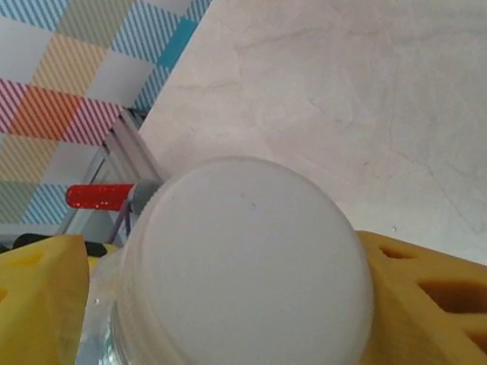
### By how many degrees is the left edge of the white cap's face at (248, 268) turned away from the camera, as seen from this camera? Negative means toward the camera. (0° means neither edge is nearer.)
-8

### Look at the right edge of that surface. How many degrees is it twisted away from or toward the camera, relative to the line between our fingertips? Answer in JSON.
{"direction": "away", "degrees": 4}

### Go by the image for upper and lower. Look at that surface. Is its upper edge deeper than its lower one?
Yes

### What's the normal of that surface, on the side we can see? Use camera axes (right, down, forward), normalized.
x=0.11, y=-0.55, z=-0.83

